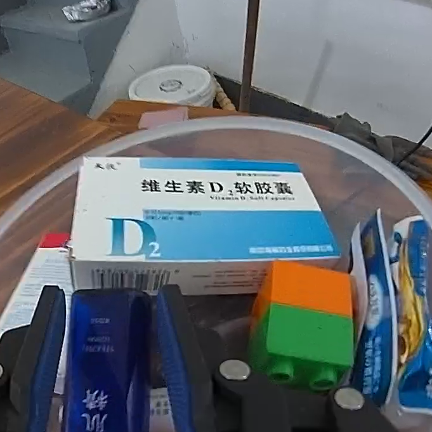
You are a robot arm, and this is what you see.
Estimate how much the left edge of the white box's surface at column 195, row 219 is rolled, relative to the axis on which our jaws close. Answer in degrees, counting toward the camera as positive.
-2

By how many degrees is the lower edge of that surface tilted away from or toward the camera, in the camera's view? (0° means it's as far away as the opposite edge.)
46° toward

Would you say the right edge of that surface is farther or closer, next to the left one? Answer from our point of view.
farther

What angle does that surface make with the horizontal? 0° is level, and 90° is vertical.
15°

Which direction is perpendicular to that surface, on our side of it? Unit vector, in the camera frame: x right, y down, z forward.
[0.16, -0.72, -0.67]

